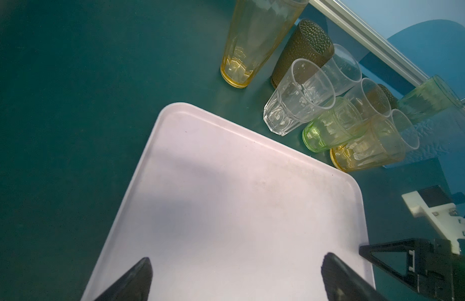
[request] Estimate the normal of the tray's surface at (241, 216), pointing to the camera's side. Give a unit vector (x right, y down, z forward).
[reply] (0.37, -0.40, -0.83)
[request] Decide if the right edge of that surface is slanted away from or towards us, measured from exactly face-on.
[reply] Away
